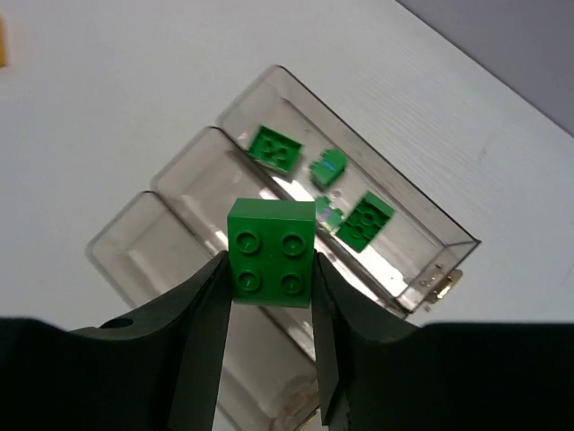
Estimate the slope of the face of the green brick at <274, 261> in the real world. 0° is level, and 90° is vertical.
25 degrees
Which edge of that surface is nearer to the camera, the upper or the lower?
upper
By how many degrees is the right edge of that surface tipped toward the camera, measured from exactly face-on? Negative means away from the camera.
5
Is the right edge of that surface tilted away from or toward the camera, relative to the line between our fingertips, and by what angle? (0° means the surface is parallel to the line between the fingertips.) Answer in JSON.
{"direction": "toward", "degrees": 2}
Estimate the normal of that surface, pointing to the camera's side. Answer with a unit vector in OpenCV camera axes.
(-0.04, 0.30, -0.95)
